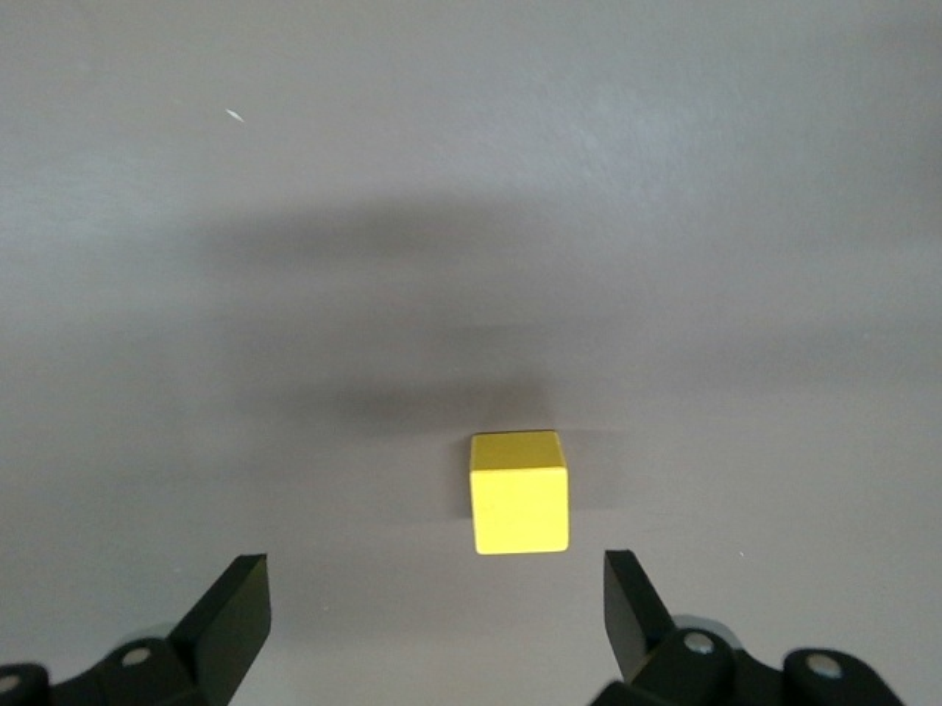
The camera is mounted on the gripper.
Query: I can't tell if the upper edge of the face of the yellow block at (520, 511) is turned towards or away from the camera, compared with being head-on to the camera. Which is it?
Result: towards
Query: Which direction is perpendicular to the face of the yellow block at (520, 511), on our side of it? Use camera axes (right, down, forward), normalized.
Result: (-0.05, 0.27, -0.96)
